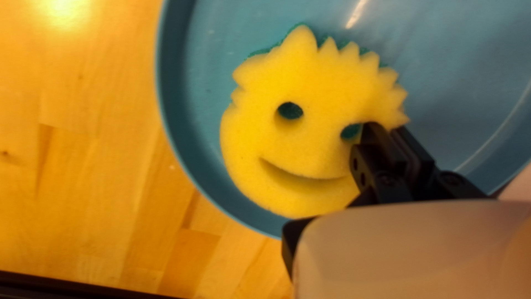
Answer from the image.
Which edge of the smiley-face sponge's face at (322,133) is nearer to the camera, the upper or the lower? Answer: upper
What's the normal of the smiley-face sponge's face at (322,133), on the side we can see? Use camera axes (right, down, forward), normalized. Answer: (-0.07, 0.41, -0.91)
